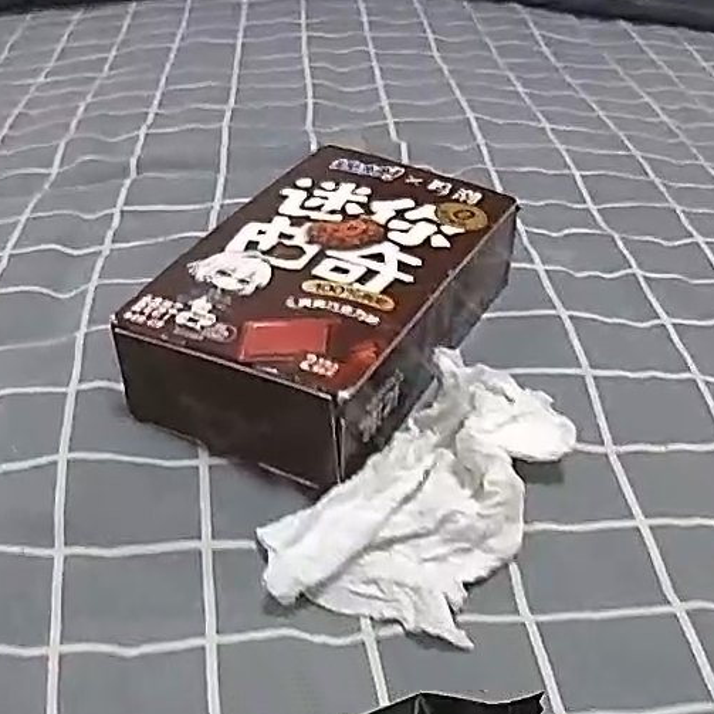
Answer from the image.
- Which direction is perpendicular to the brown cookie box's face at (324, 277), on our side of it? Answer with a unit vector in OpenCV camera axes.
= x=0.04, y=-0.77, z=-0.64
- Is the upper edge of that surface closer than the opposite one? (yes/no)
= No
